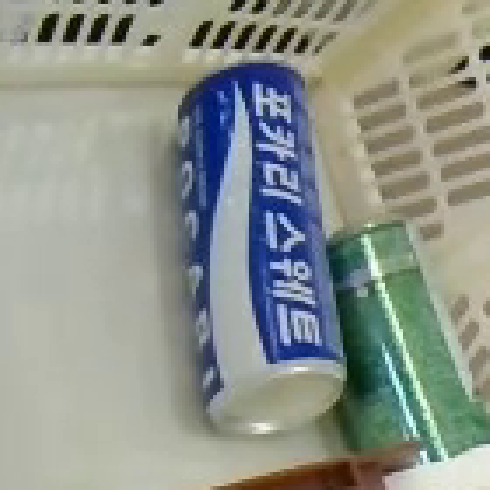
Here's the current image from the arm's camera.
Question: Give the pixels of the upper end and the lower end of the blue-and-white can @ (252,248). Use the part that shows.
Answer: (236,65) and (279,430)

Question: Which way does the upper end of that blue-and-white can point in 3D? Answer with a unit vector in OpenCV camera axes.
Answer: x=-0.16, y=-0.88, z=0.45

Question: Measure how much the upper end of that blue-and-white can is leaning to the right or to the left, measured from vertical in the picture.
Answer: 7° left.

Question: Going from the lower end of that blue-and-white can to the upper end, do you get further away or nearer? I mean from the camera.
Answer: Further away.

